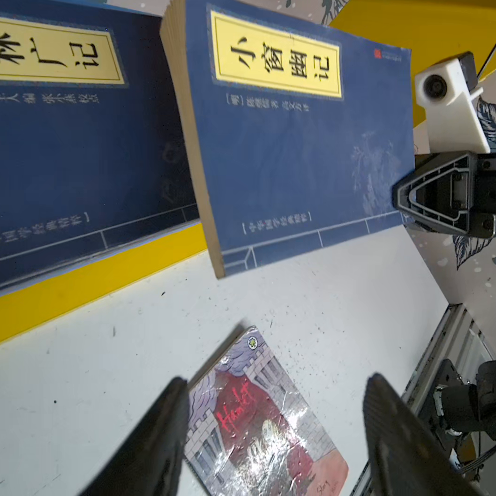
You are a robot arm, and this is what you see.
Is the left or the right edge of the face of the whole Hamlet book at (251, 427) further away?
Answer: right
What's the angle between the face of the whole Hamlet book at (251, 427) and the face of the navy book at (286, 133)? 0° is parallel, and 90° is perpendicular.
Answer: 23°
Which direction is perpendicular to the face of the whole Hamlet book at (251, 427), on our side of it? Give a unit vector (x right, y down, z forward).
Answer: (0.48, -0.32, -0.81)
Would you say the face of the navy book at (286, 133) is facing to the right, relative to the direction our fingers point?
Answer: yes
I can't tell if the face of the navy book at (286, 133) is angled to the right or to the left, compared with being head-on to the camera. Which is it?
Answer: right
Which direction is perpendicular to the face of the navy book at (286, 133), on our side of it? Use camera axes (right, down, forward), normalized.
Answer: (0.53, 0.07, -0.84)
